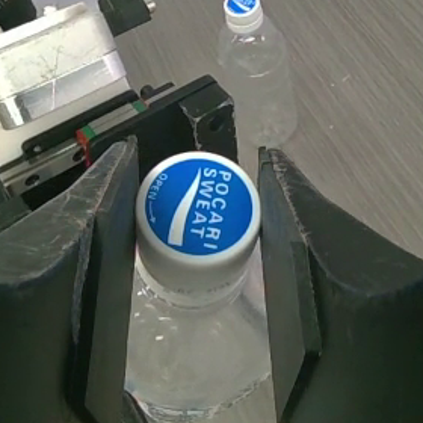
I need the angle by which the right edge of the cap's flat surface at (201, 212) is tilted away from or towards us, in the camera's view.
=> away from us by 7 degrees
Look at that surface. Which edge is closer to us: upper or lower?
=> the lower edge
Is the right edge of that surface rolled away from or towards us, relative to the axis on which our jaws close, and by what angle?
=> away from us by 7 degrees
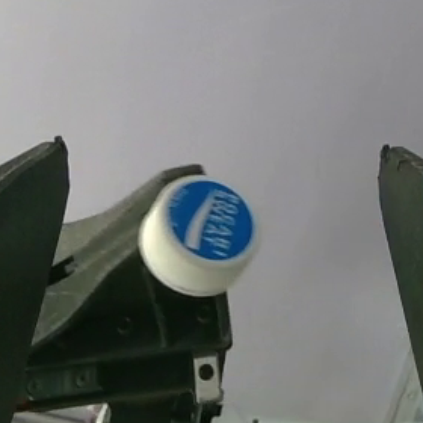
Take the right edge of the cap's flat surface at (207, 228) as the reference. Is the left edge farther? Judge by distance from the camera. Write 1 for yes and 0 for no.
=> 0
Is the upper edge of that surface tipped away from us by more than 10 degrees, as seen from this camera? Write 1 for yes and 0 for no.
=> 1
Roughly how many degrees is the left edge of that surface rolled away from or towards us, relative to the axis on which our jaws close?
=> towards us by 14 degrees
